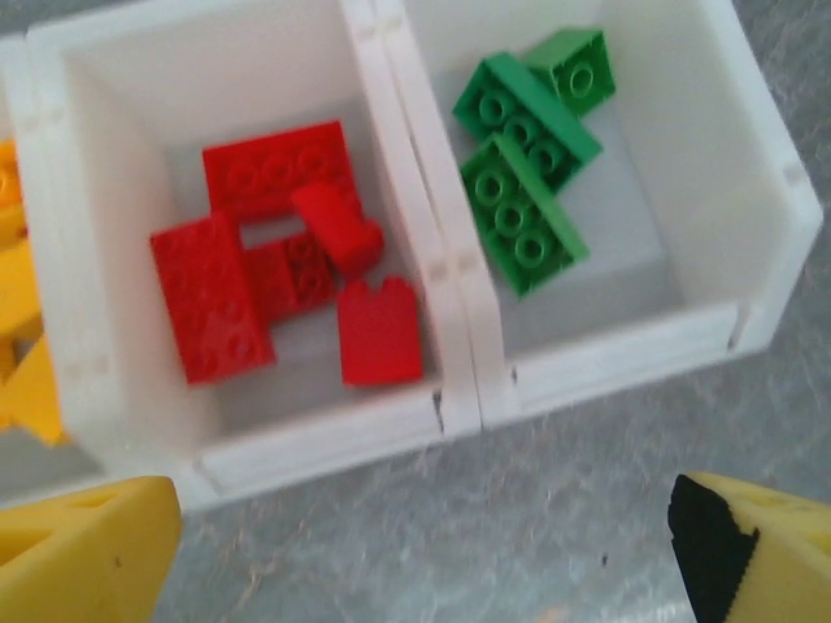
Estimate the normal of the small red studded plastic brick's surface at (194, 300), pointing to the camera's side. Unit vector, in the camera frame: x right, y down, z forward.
[0.00, -0.08, -1.00]
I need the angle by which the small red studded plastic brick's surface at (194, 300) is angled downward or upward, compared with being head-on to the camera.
Up by 6 deg
